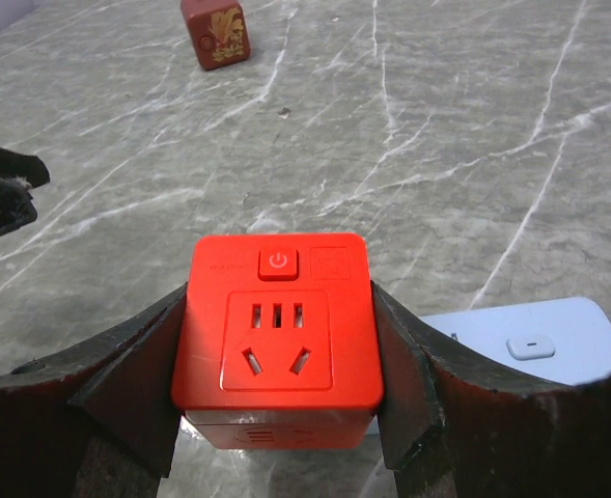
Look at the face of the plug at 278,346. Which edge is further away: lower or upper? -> the upper edge
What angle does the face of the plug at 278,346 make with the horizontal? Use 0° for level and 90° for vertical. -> 4 degrees
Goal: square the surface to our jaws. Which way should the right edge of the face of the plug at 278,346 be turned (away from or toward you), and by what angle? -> turn it 1 degree away from me
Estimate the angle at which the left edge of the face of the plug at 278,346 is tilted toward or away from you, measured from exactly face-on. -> 4 degrees away from me
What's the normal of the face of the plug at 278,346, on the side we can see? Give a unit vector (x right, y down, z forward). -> (-0.01, -0.62, -0.79)
